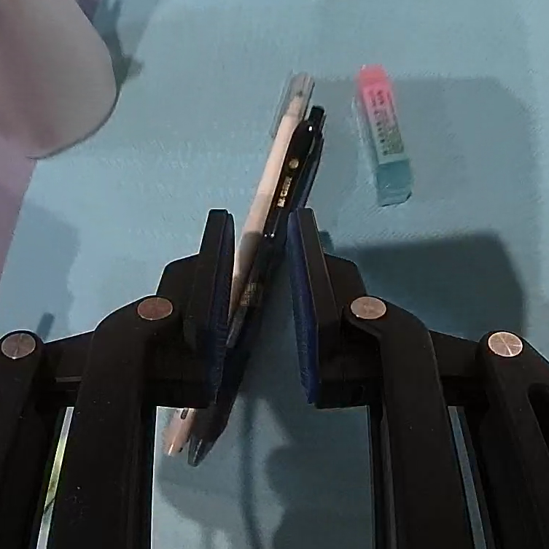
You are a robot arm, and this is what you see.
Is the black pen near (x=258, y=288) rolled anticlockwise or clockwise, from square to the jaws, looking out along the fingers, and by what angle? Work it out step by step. Ends: upper (x=315, y=105); lower (x=196, y=466)
Axis, lower to upper (right, down, forward): (0.30, -0.95, 0.06)
Fingers: (-0.03, -0.59, 0.81)
Result: clockwise by 22°
